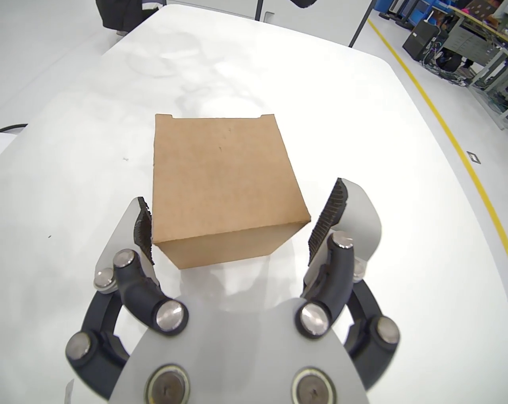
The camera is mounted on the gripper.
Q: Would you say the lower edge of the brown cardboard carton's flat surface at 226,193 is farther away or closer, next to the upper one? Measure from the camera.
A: closer
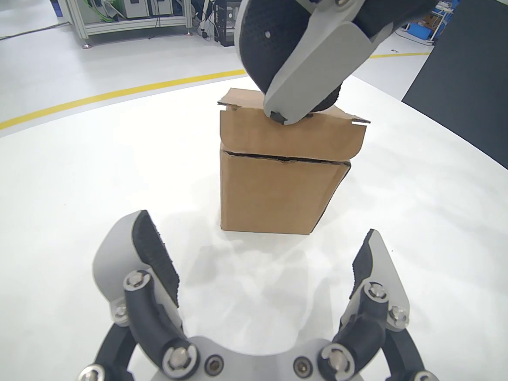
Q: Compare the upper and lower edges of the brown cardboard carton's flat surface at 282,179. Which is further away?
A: lower
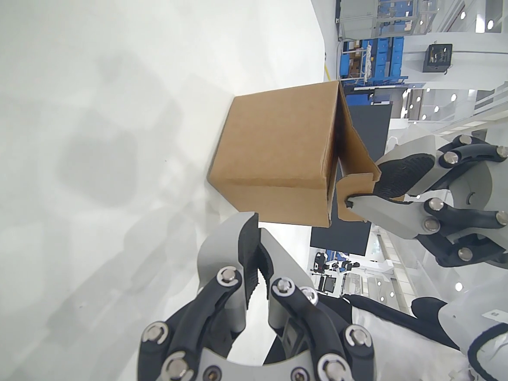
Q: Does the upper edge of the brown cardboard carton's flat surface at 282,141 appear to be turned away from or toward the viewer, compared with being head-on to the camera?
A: away
